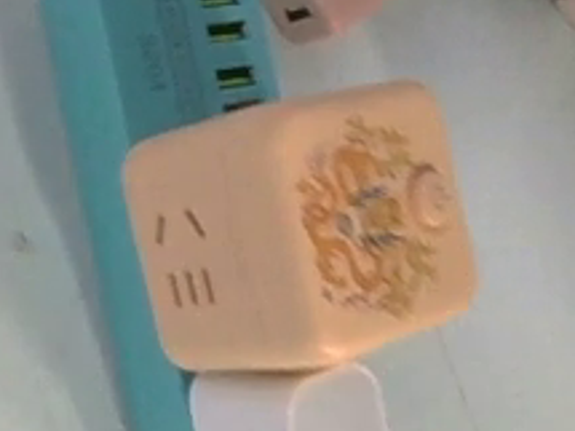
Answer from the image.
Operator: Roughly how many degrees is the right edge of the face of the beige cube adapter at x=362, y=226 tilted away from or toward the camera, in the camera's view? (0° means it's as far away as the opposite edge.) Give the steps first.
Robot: Normal (right, down, forward): x=0.62, y=-0.11, z=-0.78
Result: Away by 42 degrees.
